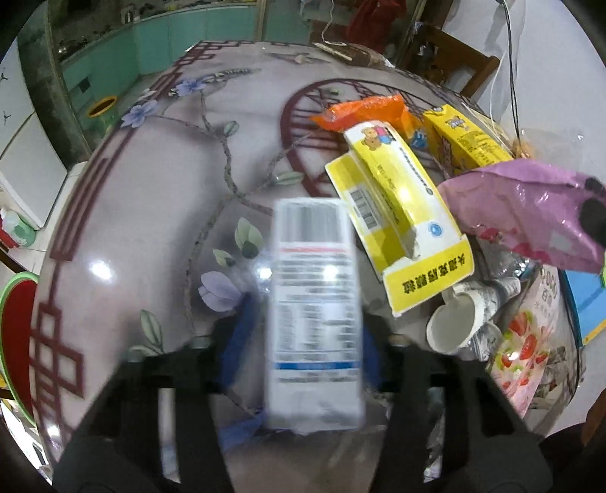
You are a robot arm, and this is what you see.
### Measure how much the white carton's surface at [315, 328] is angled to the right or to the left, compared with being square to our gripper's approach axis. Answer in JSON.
{"direction": "left", "degrees": 3}

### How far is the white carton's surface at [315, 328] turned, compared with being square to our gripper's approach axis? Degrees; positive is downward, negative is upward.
-42

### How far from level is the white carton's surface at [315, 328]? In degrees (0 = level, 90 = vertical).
11 degrees

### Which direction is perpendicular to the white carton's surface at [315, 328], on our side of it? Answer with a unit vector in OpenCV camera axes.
(-0.02, -0.42, -0.91)

